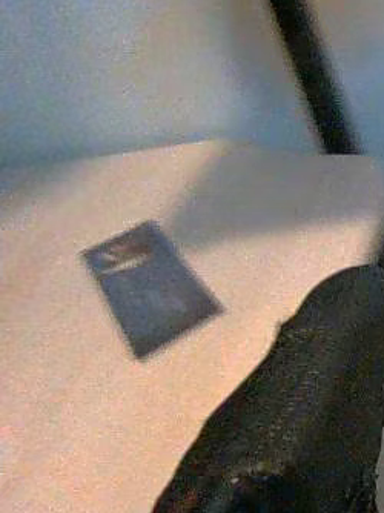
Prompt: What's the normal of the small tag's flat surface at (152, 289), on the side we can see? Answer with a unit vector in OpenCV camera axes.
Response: x=-0.48, y=-0.71, z=-0.51

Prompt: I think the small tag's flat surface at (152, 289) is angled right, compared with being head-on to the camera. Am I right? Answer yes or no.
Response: no

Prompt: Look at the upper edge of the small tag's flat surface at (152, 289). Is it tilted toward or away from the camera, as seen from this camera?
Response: away

